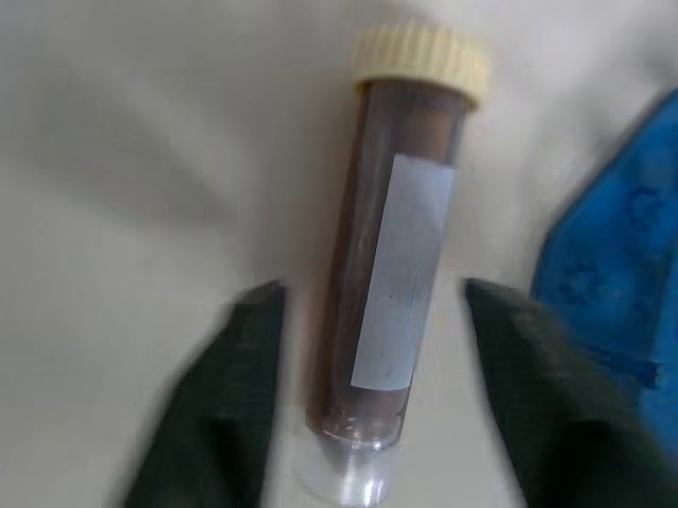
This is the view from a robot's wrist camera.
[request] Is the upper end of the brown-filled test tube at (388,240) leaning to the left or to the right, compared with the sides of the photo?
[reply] To the right
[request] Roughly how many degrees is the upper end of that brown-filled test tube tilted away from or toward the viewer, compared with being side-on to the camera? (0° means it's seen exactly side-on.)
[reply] 4 degrees toward the viewer
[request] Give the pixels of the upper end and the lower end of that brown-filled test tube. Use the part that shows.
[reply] (424,23) and (354,447)
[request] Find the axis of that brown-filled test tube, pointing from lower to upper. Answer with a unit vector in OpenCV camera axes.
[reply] (0.15, -0.98, -0.11)
